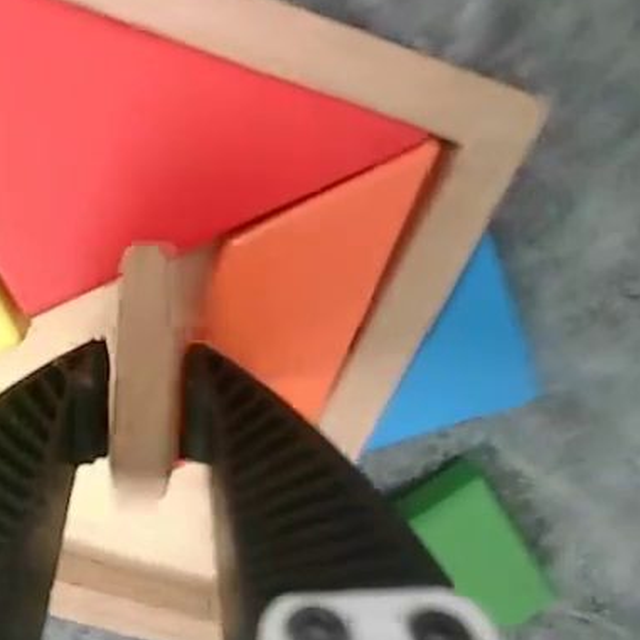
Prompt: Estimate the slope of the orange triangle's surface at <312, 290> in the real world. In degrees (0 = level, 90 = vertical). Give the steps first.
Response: Normal (right, down, forward): (0.15, 0.46, -0.87)
Up: (0.16, 0.46, -0.87)
Result: 1 degree

